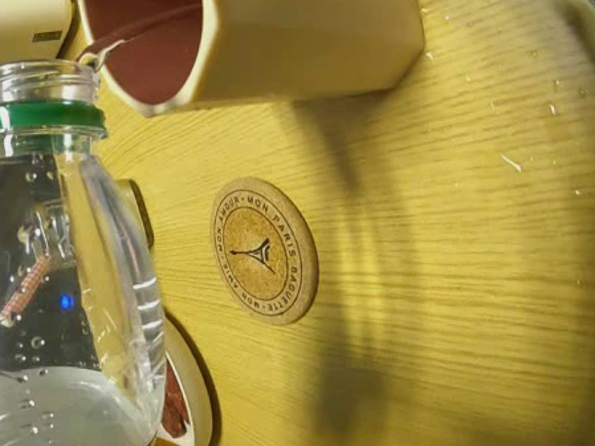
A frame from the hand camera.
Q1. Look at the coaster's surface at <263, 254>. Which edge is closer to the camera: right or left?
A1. the right edge

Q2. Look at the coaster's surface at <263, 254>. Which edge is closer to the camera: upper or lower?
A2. the upper edge

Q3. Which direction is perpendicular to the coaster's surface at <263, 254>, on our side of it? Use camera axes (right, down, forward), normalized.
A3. (-0.69, 0.19, -0.69)

